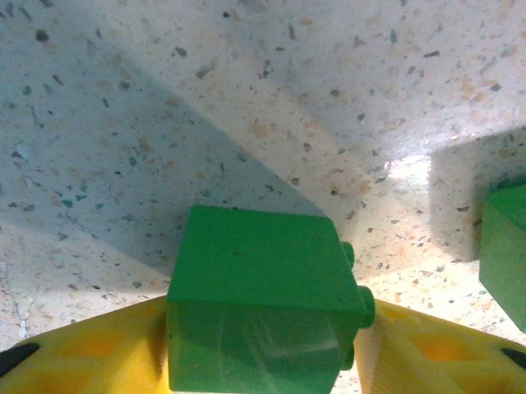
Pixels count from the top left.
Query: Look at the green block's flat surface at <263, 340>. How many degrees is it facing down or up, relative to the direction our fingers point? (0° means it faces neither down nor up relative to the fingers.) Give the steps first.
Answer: Normal (right, down, forward): [0.02, 0.50, -0.87]
Fingers: [0.02, -0.46, 0.89]
Result: Down by 3 degrees
